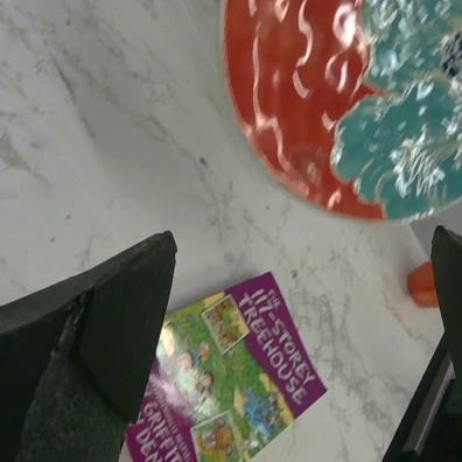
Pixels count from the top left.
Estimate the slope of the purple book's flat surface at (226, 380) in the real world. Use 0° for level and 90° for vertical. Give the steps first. Normal (right, down, forward): x=0.63, y=-0.37, z=-0.69
Up: x=0.64, y=-0.35, z=-0.69
Result: 1 degree
